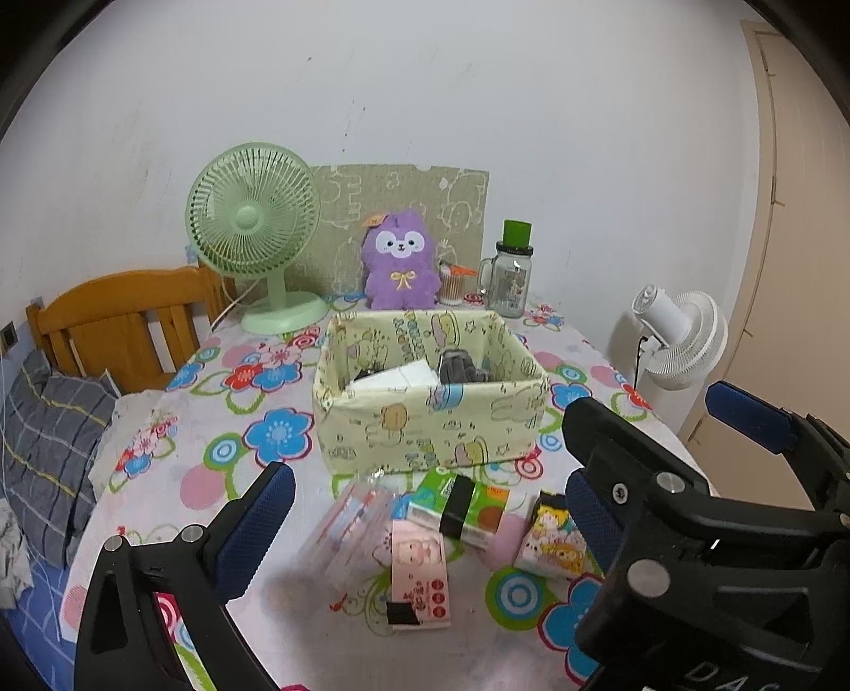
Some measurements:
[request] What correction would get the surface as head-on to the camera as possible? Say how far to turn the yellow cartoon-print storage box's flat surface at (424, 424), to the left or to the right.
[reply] turn it to the left by 15°
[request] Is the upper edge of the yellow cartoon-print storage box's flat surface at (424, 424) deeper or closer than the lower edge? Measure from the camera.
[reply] closer
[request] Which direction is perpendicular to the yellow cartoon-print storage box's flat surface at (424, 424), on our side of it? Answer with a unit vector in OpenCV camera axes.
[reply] x=0.19, y=0.48, z=-0.86
